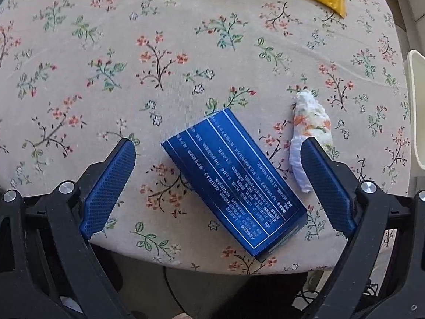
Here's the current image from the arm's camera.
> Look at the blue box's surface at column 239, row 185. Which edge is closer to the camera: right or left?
left
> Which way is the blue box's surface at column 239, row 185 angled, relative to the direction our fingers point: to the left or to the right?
right
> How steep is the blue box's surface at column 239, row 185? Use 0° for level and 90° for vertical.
2°
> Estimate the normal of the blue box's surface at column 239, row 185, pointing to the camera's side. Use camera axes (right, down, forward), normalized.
(0.13, -0.02, -0.99)
